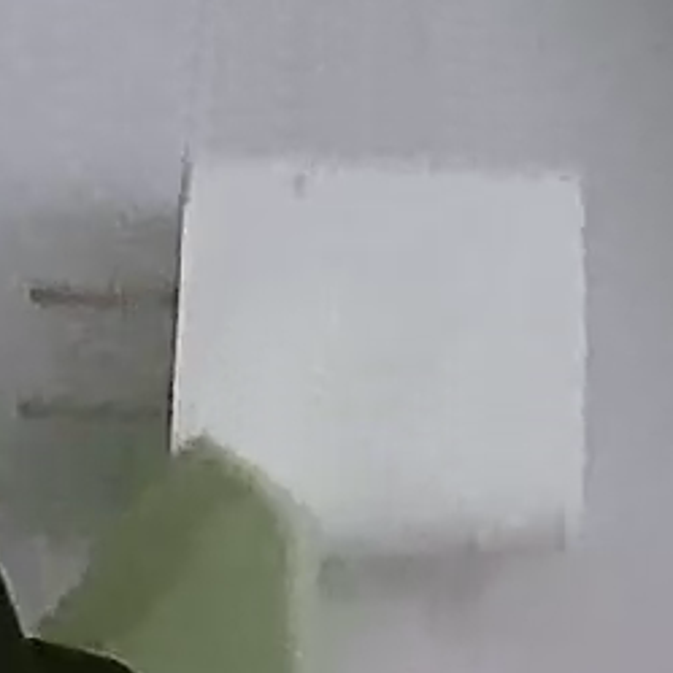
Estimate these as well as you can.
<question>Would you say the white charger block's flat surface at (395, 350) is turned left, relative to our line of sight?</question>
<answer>no</answer>
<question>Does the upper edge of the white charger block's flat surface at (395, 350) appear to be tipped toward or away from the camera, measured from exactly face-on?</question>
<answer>away from the camera</answer>
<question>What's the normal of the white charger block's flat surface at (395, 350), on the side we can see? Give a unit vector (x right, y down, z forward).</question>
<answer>x=0.11, y=-0.17, z=-0.98</answer>
